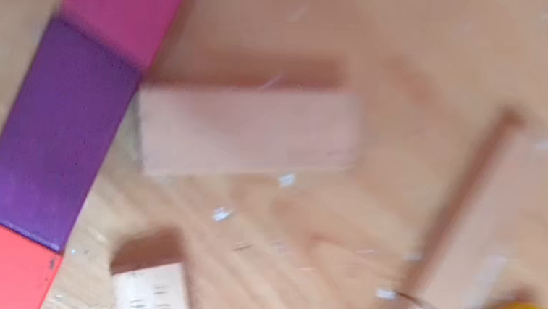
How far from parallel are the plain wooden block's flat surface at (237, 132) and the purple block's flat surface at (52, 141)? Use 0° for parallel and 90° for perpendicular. 4 deg
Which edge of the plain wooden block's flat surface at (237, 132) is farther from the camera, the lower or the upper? upper
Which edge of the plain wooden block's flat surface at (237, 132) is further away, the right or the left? right
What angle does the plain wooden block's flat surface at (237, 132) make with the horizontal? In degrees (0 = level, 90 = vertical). 5 deg
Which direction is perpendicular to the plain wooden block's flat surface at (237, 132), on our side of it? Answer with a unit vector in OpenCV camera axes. [0.35, -0.12, -0.93]
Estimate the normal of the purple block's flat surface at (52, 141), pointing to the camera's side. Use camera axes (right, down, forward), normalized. [0.37, -0.04, -0.93]
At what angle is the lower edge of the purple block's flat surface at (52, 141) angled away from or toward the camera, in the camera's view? 4 deg toward
